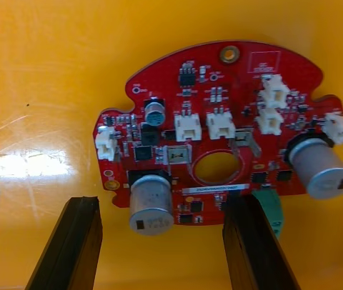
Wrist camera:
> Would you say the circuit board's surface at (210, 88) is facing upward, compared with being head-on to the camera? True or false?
false
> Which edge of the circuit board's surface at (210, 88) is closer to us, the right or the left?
the left edge
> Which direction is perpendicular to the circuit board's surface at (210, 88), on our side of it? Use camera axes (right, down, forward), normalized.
(0.09, 0.67, -0.74)
